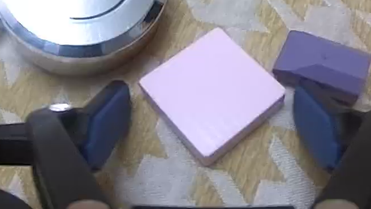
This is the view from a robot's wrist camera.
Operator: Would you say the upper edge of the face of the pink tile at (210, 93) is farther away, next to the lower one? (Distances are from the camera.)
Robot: yes
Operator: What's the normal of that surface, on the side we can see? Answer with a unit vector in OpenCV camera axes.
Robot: [-0.10, -0.41, -0.91]
